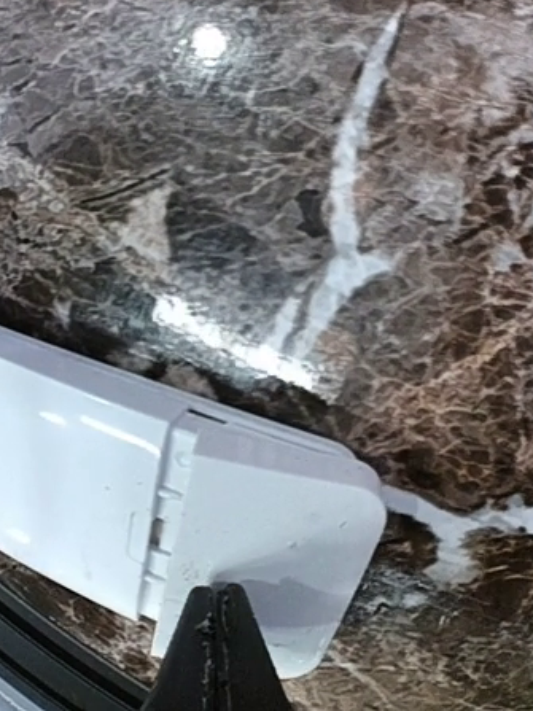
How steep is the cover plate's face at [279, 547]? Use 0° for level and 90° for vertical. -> 8 deg.
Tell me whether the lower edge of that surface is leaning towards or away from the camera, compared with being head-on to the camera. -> Away.
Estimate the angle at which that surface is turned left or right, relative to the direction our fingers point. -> 14 deg left.
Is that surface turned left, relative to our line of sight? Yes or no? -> Yes.
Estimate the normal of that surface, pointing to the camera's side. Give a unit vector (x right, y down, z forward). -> [-0.16, 0.23, -0.96]
